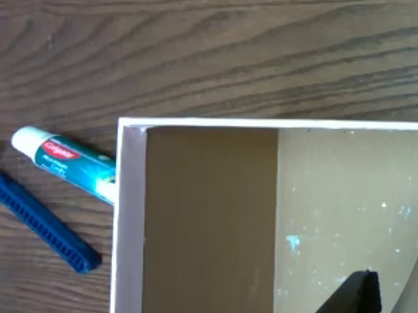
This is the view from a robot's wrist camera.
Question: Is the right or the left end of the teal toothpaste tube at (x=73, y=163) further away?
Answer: The left end.

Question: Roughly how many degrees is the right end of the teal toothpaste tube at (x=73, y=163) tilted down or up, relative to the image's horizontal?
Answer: 28 degrees down.

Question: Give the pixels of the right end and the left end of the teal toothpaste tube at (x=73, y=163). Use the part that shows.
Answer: (x=124, y=190) and (x=15, y=133)

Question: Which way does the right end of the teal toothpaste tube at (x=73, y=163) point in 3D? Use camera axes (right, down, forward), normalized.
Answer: x=0.74, y=0.42, z=-0.52

